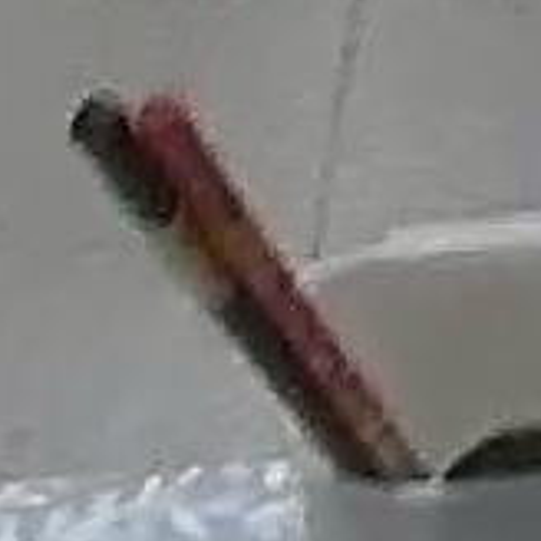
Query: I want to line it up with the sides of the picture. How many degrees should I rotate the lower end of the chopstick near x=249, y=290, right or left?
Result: turn it left by 36 deg
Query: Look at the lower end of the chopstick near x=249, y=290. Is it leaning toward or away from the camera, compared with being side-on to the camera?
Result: away from the camera
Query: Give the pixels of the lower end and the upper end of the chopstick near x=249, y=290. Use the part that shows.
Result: x=400, y=492 and x=104, y=84
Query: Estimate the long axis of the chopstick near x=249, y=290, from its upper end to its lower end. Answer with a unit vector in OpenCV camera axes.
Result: (0.37, 0.53, 0.77)
